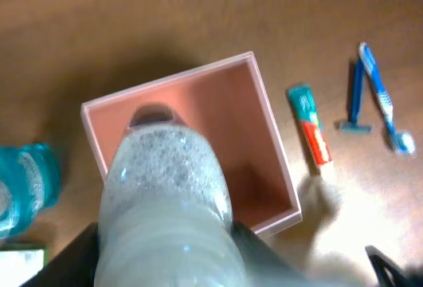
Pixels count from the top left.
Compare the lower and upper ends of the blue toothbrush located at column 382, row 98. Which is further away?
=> Lower.
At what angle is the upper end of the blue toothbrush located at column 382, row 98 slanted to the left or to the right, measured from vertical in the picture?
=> 20 degrees left.
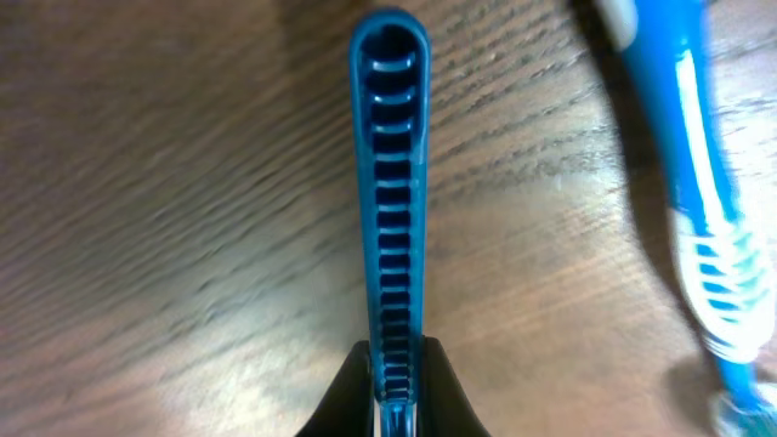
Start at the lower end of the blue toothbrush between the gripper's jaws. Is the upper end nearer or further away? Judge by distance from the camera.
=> Nearer.
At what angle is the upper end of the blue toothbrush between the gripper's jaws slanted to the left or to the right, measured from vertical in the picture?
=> 2 degrees left.
